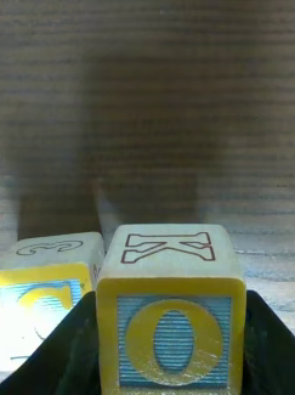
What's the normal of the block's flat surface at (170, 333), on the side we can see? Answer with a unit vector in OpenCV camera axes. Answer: (-0.04, 0.23, -0.97)
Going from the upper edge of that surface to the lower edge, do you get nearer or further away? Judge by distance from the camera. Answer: Further away.
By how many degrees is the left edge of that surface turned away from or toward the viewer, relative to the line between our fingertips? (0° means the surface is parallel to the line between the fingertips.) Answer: 0°.
